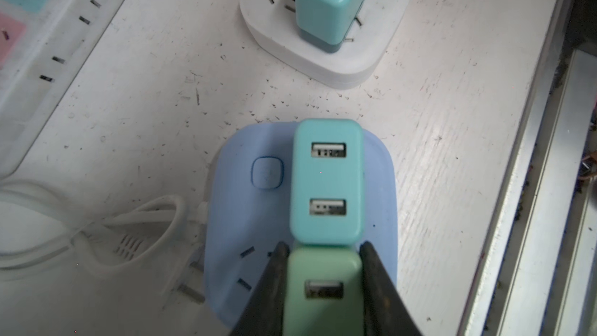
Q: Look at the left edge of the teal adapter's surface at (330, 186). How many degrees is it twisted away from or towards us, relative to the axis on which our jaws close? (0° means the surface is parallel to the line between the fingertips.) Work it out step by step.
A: Normal (right, down, forward): [-0.12, -0.06, -0.99]
Line between the fingertips: [1.00, 0.00, -0.09]
Result: away from us by 2°
